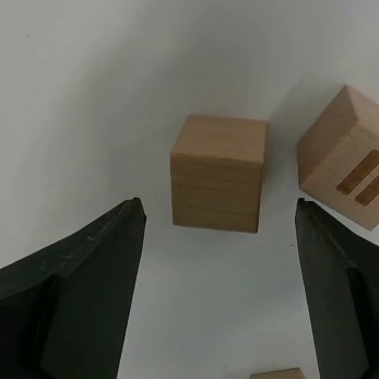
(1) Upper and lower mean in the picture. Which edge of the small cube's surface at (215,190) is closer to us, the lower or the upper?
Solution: the upper edge
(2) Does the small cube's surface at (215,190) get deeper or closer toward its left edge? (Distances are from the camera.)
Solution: deeper
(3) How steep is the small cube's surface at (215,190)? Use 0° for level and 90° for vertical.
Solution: 3°
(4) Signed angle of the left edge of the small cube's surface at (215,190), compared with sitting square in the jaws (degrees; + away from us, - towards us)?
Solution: 7
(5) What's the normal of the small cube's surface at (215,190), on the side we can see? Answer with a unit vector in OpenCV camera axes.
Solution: [-0.21, 0.52, -0.83]
